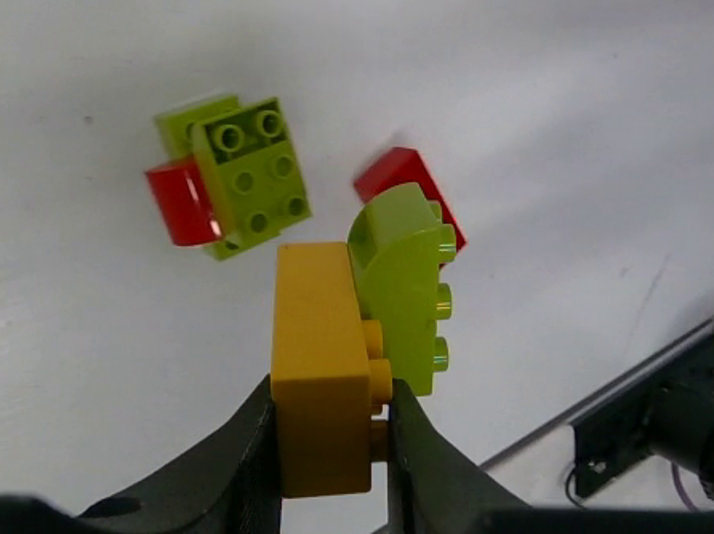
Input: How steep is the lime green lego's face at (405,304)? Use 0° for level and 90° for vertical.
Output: 25°
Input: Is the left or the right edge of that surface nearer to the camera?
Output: Left
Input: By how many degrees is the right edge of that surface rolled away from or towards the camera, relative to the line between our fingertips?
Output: 10° away
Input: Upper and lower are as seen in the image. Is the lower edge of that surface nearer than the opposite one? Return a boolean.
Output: False
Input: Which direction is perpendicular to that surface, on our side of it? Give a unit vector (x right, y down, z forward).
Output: (0.15, 0.42, -0.89)
